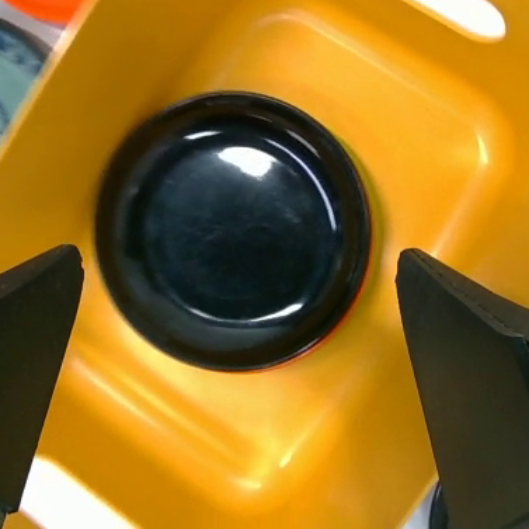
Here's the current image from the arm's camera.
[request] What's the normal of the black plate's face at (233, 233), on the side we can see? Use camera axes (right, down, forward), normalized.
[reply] (-0.13, 0.14, -0.98)
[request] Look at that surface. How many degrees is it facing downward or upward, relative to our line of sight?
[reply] 5° down.
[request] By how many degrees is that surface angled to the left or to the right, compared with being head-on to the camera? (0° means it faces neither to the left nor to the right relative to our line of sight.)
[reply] 11° left.
